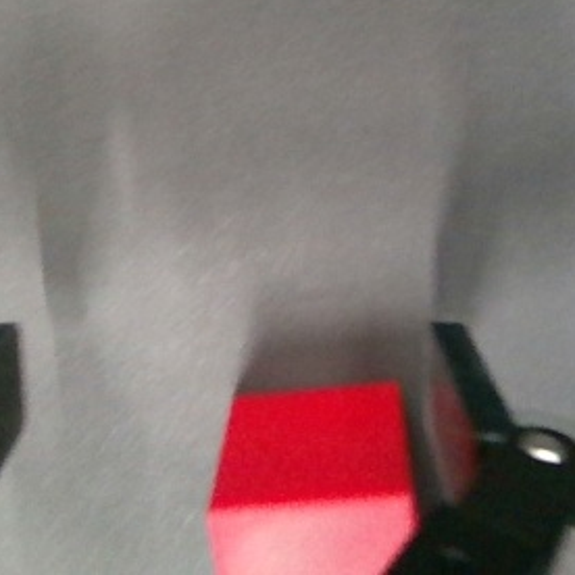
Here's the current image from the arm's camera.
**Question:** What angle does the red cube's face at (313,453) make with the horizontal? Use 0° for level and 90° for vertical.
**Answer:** 85°.

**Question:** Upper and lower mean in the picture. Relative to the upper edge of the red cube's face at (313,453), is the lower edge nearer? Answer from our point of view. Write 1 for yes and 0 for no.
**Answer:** 1

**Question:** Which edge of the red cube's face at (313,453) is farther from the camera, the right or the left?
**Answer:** The left edge.

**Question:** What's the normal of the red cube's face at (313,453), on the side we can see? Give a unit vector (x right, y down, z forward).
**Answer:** [-0.12, -0.88, -0.47]

